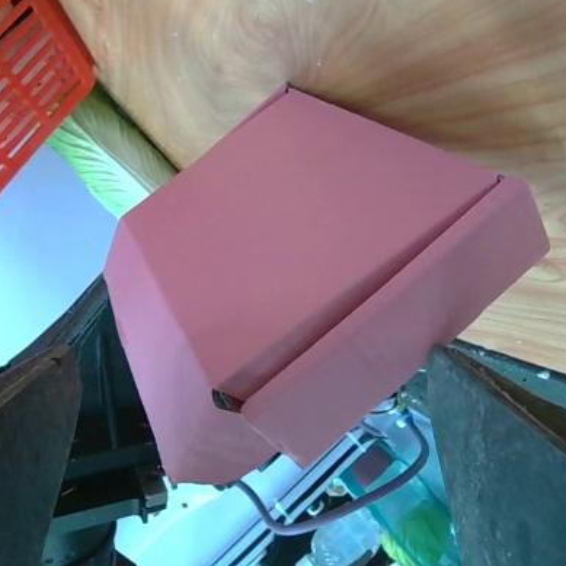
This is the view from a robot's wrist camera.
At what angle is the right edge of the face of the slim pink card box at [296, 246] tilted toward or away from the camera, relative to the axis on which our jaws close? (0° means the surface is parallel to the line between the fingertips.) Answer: Toward the camera by 27°
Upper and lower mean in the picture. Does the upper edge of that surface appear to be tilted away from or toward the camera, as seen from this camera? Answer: Away from the camera
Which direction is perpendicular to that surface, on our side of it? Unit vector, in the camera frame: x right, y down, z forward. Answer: [-0.44, -0.66, -0.61]
